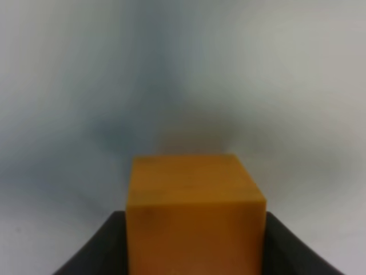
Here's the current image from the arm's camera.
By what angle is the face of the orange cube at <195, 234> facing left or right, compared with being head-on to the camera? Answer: 9° right.
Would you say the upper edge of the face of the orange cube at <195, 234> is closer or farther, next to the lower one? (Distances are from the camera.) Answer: Closer.
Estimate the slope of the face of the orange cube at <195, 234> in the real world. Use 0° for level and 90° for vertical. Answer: 6°.
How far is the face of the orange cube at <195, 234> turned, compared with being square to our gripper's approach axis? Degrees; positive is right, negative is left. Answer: 6
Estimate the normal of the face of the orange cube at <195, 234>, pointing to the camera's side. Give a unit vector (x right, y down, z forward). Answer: [0.10, 0.22, -0.97]
